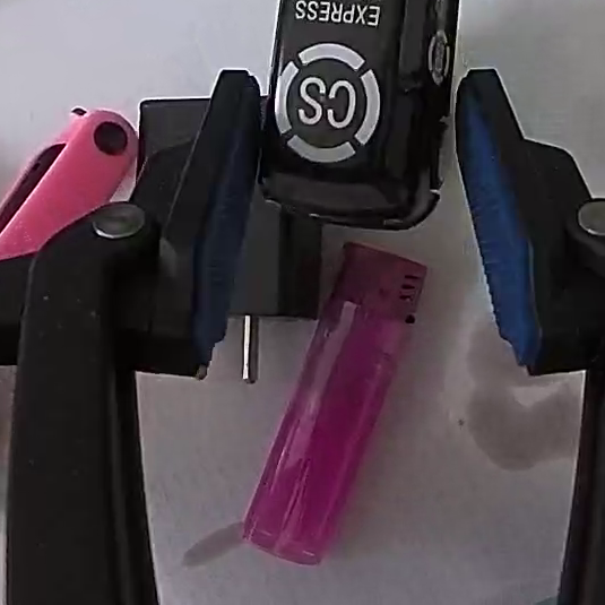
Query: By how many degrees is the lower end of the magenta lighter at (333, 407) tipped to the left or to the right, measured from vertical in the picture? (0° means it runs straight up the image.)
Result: To the left by 22°
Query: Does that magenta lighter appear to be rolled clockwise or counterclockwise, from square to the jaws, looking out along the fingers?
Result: Clockwise
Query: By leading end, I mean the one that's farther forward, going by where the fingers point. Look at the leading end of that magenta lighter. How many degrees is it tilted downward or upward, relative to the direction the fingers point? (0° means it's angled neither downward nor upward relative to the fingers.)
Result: Upward by 45°
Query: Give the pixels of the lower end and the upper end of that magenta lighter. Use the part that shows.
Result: (269, 555) and (392, 254)
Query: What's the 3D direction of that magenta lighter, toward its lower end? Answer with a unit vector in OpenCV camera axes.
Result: [-0.35, 0.93, 0.06]
